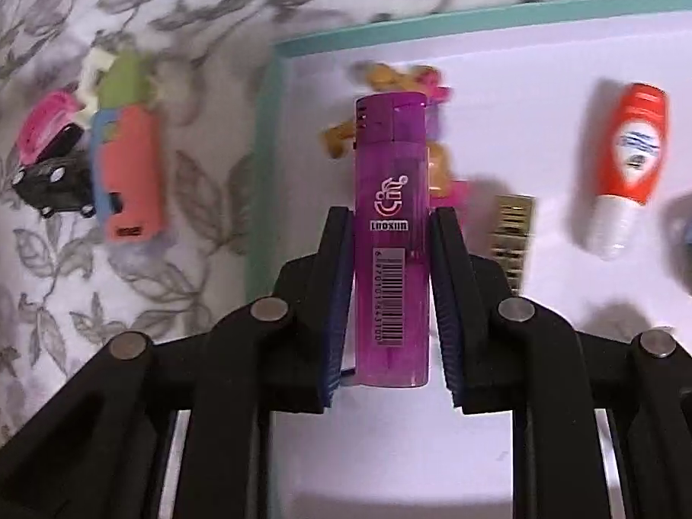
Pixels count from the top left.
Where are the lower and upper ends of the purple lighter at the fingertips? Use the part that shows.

(395, 387) and (387, 91)

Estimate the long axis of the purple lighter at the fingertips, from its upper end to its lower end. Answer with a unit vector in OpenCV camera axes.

x=0.01, y=1.00, z=0.03

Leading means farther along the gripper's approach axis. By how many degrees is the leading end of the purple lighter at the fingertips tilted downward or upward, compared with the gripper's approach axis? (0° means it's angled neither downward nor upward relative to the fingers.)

upward by 57°

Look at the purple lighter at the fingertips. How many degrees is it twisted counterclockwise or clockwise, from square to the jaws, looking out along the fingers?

counterclockwise by 2°

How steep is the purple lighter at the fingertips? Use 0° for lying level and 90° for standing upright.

8°

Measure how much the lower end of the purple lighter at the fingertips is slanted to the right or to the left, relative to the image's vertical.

to the right by 1°

